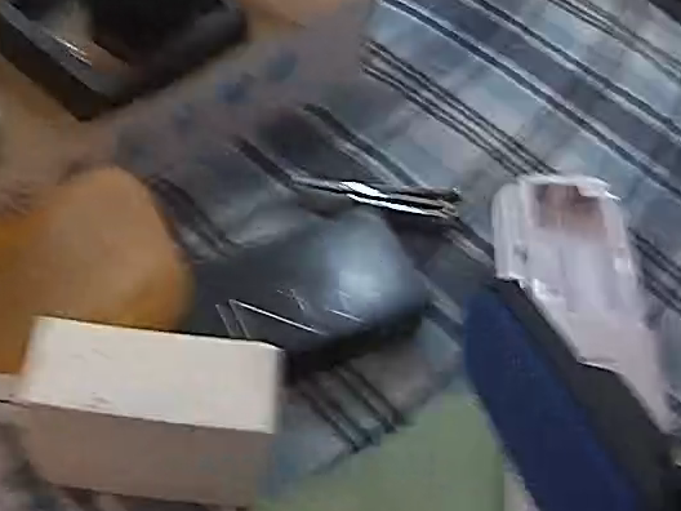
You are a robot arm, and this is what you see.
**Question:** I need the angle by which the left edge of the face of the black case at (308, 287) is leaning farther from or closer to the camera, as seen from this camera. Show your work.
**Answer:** Normal (right, down, forward): x=0.18, y=-0.57, z=-0.80
Result: closer by 10 deg

